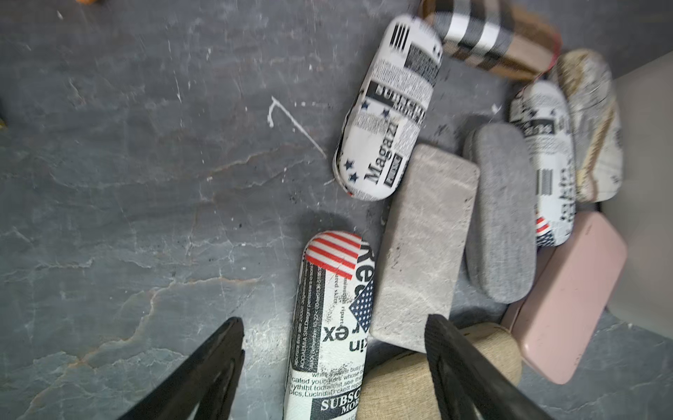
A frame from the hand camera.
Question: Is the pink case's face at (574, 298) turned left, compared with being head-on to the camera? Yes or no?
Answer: No

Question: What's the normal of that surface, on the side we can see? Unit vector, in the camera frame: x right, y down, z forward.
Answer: (0.21, -0.03, -0.98)

